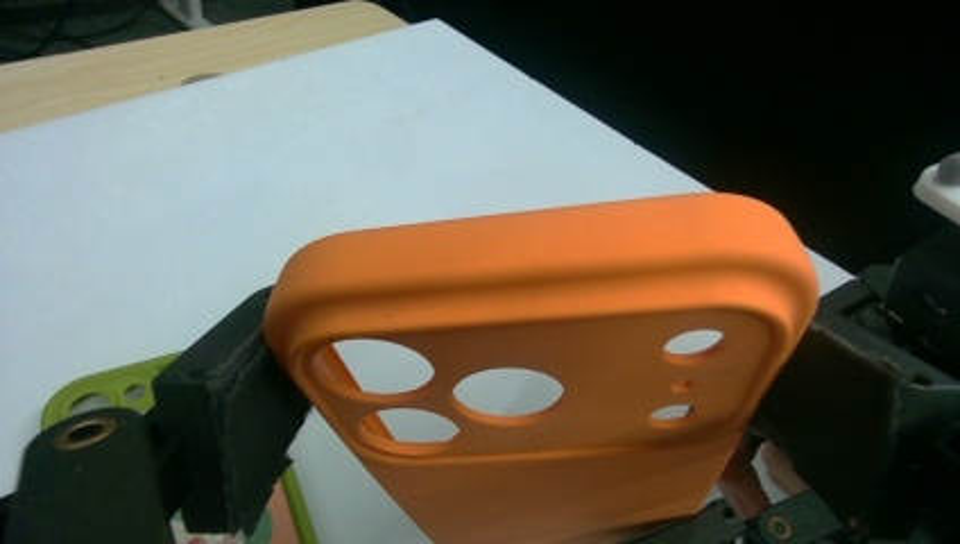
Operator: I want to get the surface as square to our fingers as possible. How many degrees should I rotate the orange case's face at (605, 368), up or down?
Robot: turn it up by 27°
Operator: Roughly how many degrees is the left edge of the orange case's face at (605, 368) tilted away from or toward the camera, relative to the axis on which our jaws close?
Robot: away from the camera by 1°
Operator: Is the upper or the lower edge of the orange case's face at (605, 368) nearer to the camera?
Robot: the upper edge
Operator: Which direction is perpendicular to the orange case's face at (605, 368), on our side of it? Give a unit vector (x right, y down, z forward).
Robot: x=-0.02, y=0.71, z=-0.71
